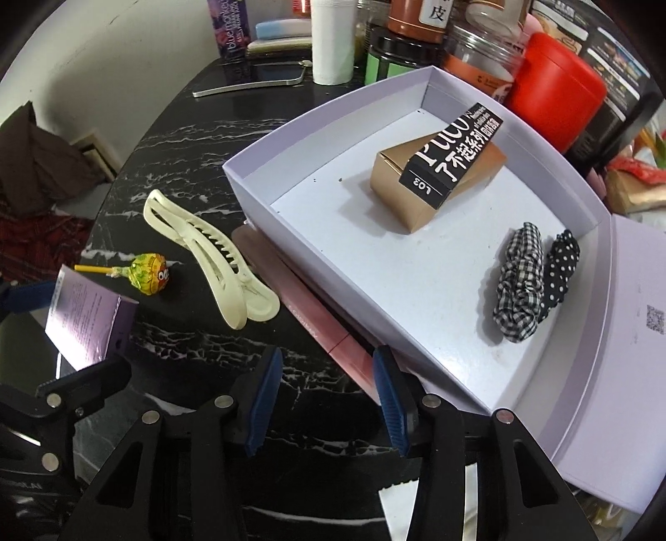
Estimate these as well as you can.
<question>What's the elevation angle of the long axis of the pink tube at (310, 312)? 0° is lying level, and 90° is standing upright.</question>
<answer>0 degrees</answer>
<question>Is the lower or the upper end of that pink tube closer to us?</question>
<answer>lower</answer>
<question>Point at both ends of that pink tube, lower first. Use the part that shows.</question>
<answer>(386, 395) and (238, 227)</answer>
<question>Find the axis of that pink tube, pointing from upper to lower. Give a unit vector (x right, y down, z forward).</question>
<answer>[0.67, 0.70, -0.27]</answer>
